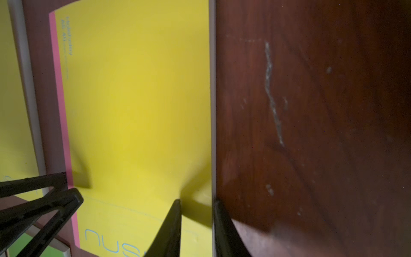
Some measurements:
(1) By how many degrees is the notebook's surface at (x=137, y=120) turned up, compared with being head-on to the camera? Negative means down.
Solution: -8
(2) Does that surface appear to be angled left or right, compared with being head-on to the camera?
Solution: Left
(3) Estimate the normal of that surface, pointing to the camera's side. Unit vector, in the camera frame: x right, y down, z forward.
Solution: [-0.31, 0.14, -0.94]
